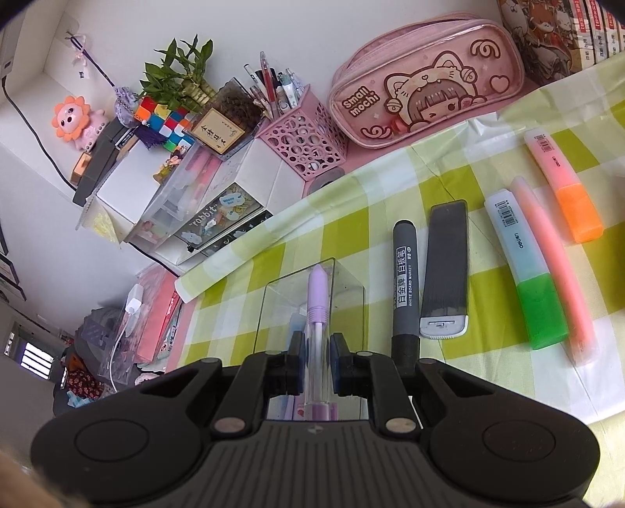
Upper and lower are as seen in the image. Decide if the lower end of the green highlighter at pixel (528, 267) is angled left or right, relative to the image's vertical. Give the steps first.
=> Ends: lower (552, 345); upper (495, 193)
Result: Right
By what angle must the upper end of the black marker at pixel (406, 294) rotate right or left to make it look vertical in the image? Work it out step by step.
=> Ends: upper (404, 220); lower (404, 369)
Result: 0 degrees
